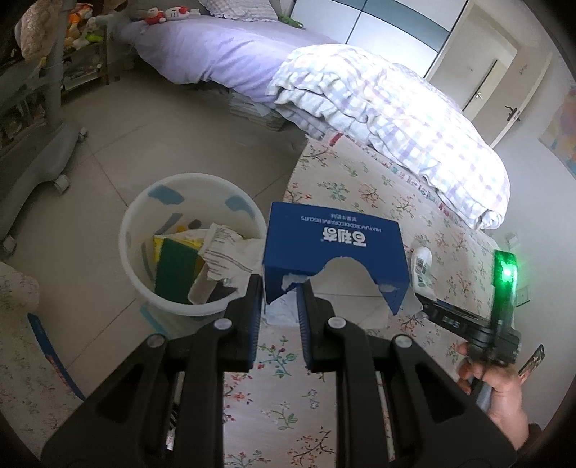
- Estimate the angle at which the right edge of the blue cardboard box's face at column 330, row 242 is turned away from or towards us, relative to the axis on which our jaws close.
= 4° away from us.
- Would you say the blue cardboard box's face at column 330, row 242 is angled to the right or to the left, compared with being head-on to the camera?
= To the right.
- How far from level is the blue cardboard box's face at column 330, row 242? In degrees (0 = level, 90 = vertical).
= 12°.
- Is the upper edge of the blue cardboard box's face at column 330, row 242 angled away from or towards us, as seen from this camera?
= Away from us.
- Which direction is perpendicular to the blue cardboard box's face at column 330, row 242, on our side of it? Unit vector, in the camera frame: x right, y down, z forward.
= (0.12, -0.56, -0.82)
